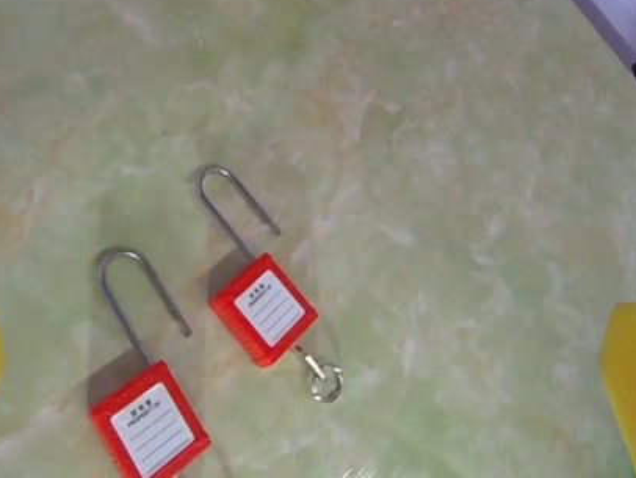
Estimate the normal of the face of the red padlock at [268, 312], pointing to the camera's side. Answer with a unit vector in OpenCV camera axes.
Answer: [0.40, -0.25, -0.88]
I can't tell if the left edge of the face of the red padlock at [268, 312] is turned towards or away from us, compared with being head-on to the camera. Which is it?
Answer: Towards.
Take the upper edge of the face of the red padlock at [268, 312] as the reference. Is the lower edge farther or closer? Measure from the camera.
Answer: Closer.
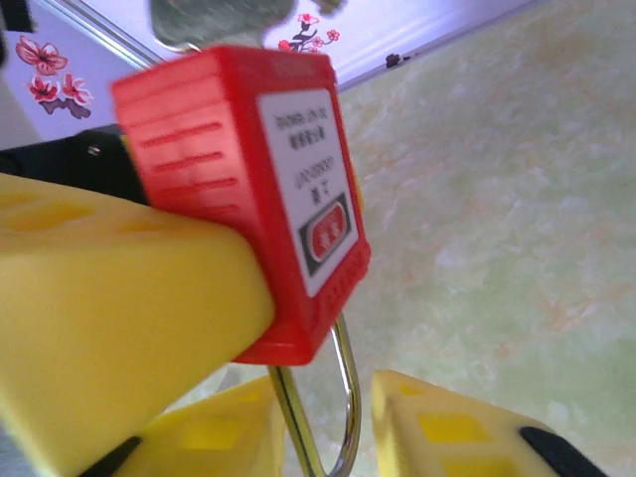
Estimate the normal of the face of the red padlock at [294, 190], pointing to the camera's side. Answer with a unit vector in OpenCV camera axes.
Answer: [0.89, -0.09, -0.44]
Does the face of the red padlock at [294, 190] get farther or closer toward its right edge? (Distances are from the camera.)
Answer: Farther.
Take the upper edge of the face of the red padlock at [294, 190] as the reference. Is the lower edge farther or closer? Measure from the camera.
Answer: Closer.
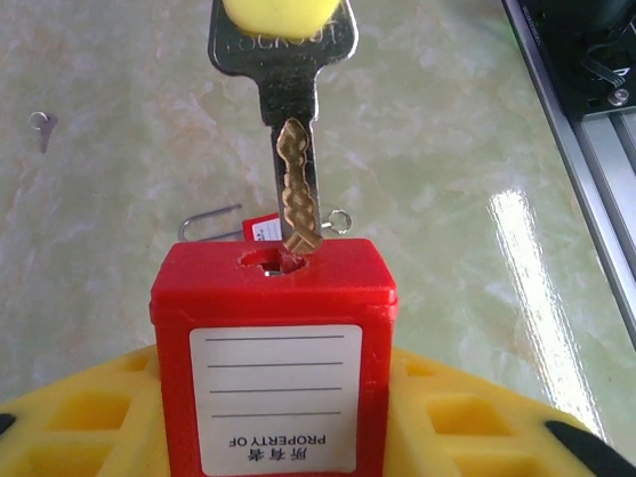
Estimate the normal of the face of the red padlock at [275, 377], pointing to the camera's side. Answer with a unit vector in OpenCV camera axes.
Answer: [0.10, 0.36, -0.93]
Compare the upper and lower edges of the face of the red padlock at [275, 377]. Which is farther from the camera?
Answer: Lower.
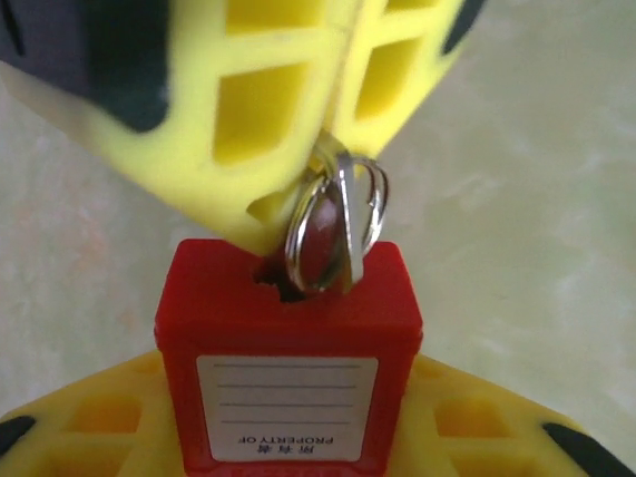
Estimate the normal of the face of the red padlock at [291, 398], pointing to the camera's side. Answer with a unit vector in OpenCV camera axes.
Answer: [0.07, 0.53, -0.84]
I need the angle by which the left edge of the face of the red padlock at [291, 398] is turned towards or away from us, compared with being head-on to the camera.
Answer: Towards by 1 deg.
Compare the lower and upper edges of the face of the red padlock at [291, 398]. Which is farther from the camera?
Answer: Lower.
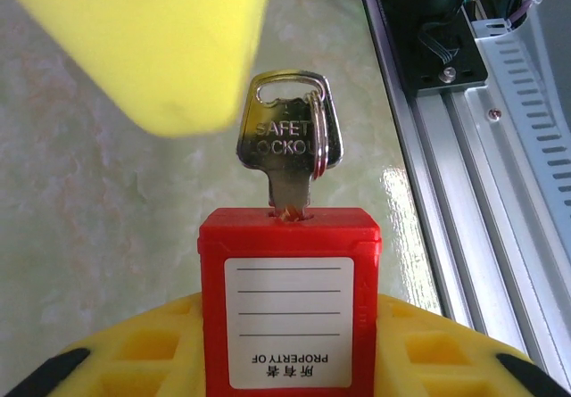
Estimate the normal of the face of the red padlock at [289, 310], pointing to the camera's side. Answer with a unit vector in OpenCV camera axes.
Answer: [0.01, 0.15, -0.99]
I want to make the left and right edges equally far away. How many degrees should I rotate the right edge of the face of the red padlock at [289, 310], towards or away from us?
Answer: Turn it towards us by 2 deg.
